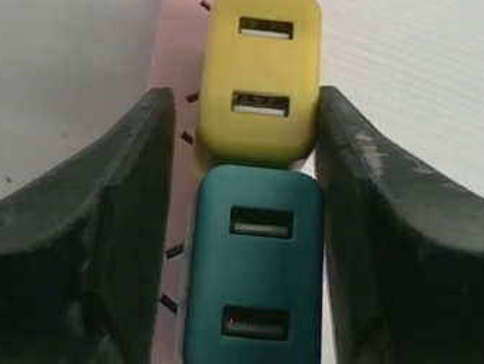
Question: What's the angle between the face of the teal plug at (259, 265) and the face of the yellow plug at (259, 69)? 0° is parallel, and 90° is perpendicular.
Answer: 2°

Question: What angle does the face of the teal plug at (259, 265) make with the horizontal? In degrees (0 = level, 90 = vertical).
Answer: 6°

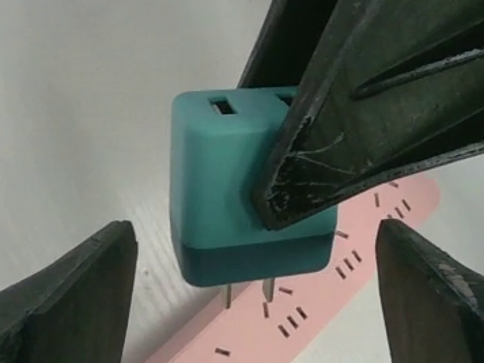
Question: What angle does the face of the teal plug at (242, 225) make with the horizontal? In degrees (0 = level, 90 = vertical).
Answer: 32°

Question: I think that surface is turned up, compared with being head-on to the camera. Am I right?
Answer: no

